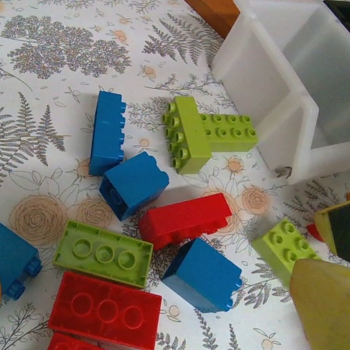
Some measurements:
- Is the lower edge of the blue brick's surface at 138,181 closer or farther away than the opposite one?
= closer
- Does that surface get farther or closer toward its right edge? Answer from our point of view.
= farther
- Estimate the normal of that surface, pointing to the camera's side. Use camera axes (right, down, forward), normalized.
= (0.35, -0.44, -0.83)
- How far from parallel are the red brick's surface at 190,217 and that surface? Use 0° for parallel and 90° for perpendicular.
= 1°
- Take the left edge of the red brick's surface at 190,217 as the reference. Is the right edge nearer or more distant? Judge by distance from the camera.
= more distant
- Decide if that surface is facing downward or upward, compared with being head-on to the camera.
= upward
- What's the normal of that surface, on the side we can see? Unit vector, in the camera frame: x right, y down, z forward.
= (0.36, -0.43, -0.83)
